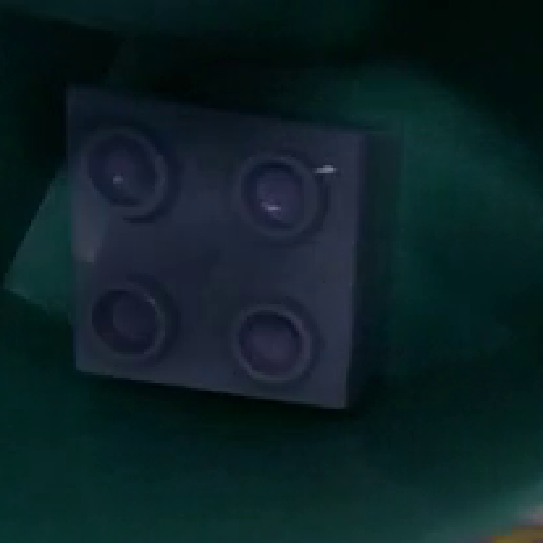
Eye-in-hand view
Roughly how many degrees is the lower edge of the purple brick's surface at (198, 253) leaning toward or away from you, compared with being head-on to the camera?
3° away from me
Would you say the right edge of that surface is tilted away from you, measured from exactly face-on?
no
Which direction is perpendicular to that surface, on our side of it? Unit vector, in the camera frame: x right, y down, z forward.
x=-0.28, y=0.07, z=-0.96
